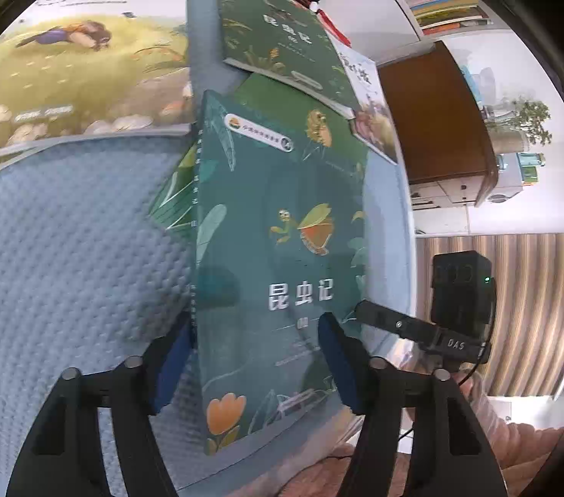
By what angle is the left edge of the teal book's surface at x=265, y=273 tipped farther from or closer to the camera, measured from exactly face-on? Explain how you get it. Normal (right, down, forward): [0.71, -0.02, -0.70]
Result: 41 deg closer.
